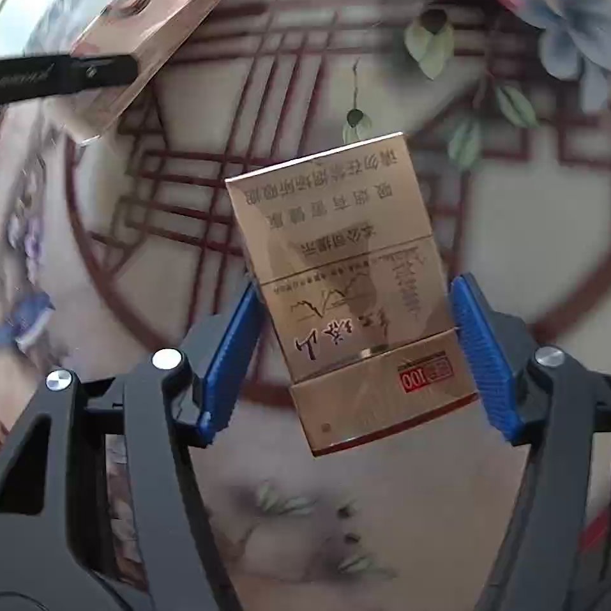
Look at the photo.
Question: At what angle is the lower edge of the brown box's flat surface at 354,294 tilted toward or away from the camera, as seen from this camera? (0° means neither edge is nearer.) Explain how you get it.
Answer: Normal (right, down, forward): (-0.01, 0.11, -0.99)
Result: 5 degrees away.

